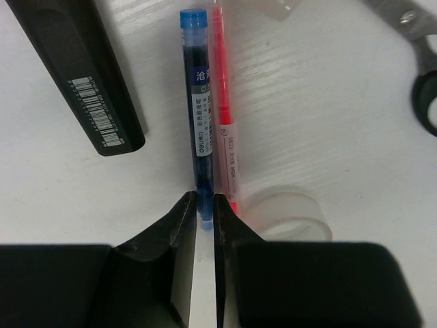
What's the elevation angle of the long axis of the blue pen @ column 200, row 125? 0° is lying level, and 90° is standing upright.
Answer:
1°
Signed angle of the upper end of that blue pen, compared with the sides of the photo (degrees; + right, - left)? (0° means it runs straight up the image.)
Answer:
-3
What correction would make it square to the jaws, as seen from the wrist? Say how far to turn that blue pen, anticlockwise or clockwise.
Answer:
Turn it clockwise by 1°
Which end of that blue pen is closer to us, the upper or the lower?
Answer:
Upper
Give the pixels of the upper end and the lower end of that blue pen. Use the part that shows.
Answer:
column 193, row 9 and column 207, row 230
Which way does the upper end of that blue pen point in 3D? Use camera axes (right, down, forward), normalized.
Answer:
x=-0.02, y=-0.81, z=-0.58
